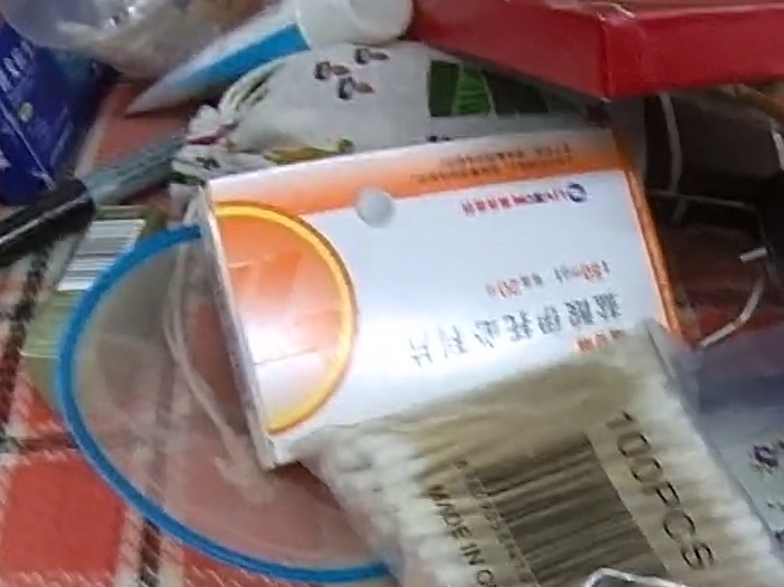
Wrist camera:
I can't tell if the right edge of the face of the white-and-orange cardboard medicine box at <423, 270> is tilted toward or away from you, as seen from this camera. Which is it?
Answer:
Away.
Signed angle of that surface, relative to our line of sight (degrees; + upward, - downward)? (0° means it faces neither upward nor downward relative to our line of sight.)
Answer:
17
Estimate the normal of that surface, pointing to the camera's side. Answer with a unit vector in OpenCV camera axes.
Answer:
x=0.29, y=-0.26, z=-0.92
